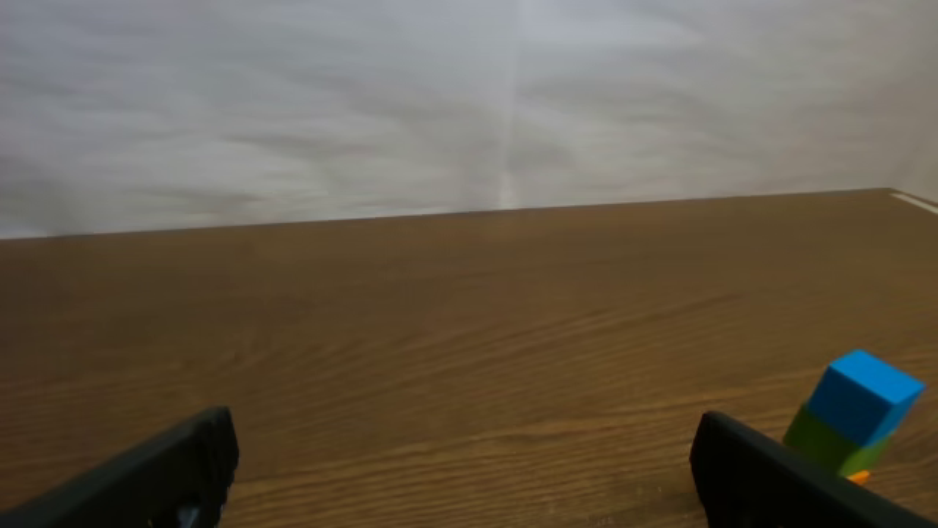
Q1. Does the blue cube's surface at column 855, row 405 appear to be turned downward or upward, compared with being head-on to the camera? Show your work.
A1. Normal (right, down, forward): x=-0.84, y=0.26, z=-0.48
Result: downward

